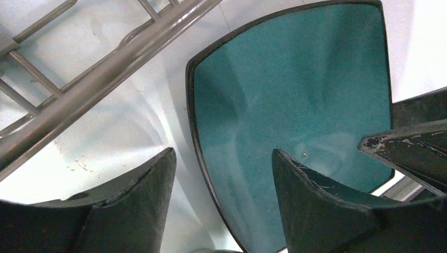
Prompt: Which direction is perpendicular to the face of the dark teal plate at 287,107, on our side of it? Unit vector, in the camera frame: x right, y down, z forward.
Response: x=0.35, y=0.20, z=-0.91

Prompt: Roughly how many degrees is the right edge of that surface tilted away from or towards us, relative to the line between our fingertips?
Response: Away from us by 21°

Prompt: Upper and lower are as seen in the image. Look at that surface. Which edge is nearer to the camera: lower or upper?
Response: The upper edge

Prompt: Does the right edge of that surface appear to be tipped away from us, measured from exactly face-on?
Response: Yes

